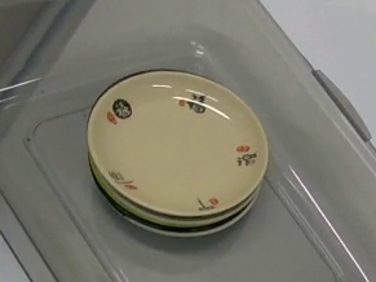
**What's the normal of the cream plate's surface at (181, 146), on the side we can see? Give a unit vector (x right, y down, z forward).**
[0.08, -0.55, -0.83]

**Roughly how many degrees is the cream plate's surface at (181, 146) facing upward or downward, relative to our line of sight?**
up by 33 degrees

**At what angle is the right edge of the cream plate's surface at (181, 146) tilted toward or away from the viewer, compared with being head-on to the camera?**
away by 5 degrees

